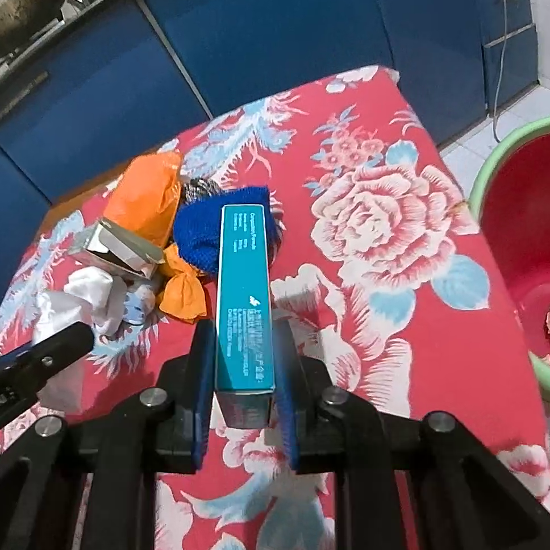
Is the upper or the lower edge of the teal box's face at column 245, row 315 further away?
upper
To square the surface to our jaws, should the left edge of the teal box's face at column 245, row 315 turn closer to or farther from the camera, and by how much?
turn it closer to the camera by 4 deg
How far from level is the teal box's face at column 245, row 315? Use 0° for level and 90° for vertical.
22 deg
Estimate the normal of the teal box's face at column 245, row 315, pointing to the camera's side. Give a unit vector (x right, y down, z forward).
x=0.00, y=-0.62, z=-0.78
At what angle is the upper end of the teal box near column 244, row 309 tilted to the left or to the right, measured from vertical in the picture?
left by 1 deg
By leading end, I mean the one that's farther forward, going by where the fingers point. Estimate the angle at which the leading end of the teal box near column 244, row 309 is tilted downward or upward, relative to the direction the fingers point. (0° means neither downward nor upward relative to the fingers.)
up by 32 deg
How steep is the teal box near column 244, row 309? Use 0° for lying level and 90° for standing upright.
0 deg
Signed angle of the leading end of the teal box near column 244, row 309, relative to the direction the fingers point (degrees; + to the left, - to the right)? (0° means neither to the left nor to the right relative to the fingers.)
1
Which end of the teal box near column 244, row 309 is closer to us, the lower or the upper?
lower
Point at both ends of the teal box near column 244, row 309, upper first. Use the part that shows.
column 243, row 187 and column 246, row 430
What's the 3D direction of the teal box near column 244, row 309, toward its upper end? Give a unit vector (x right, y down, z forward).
x=-0.07, y=-0.79, z=0.61
